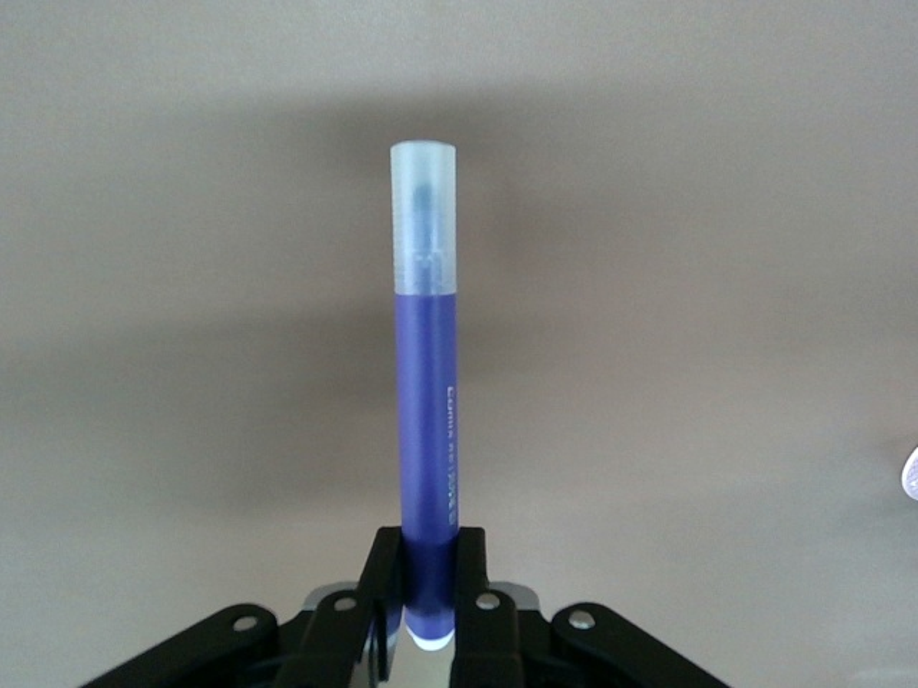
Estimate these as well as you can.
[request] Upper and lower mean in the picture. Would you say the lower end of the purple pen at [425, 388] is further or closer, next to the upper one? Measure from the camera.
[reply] Further.
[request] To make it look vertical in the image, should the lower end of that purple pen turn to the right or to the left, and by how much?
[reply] Turn it left by 1 degree.
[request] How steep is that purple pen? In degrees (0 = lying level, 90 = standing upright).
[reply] 23 degrees.
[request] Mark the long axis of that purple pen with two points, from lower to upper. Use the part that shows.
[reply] [429, 650] and [422, 141]
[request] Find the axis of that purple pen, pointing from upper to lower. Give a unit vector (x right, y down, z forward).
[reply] (0.01, 1.00, 0.10)
